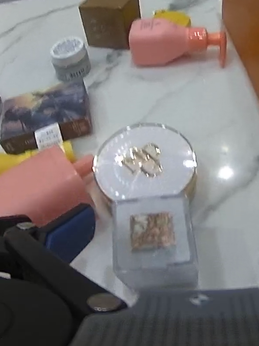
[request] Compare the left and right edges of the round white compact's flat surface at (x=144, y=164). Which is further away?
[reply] left
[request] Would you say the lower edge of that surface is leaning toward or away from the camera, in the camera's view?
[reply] toward
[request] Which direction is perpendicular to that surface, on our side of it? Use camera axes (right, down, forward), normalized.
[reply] [-0.19, -0.55, -0.81]
